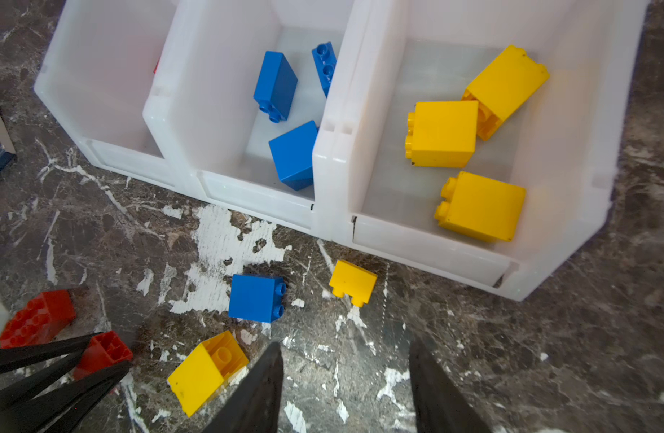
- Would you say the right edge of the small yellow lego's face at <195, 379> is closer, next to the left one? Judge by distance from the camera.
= yes
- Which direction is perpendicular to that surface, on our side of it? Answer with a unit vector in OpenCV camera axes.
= [-0.26, -0.14, -0.96]
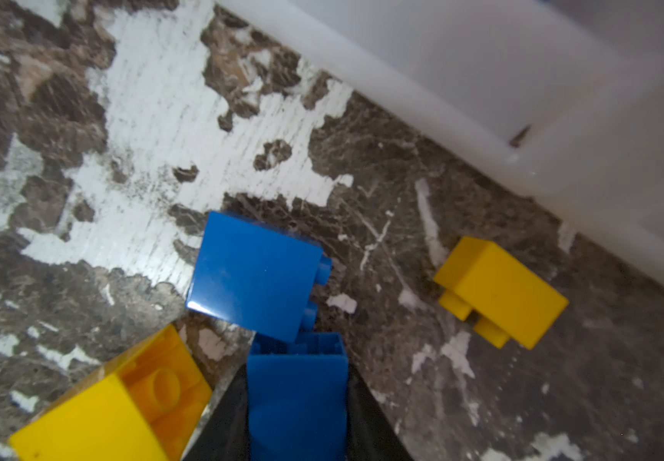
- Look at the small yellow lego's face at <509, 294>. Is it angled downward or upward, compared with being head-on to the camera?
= down
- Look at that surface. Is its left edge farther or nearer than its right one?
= nearer
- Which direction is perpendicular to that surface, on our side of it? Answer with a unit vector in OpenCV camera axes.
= [0.09, 0.10, -0.99]
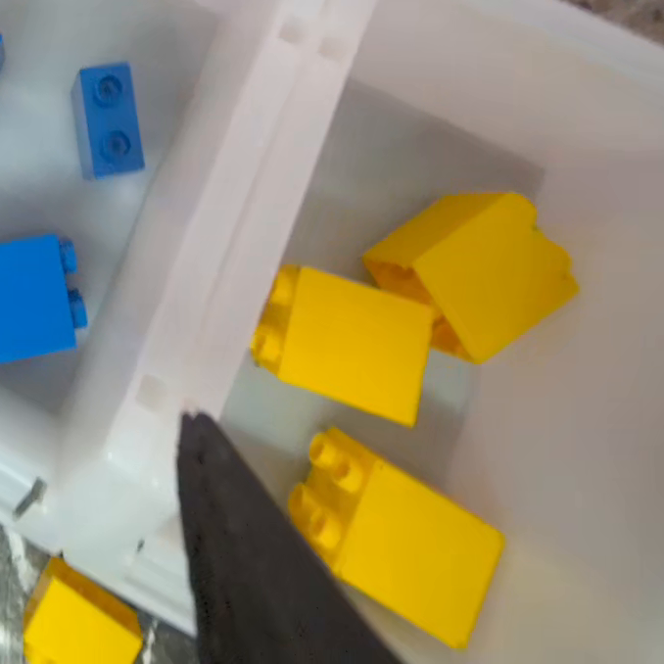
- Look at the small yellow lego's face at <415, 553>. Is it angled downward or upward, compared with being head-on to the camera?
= down
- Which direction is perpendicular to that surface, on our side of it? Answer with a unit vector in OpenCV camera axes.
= [0.38, 0.14, -0.91]
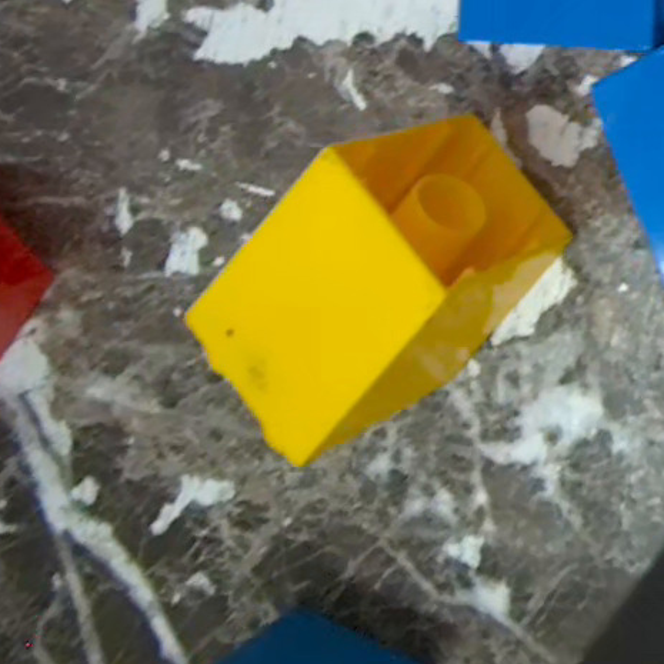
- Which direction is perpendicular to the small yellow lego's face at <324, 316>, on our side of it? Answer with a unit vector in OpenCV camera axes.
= [-0.69, 0.26, -0.68]
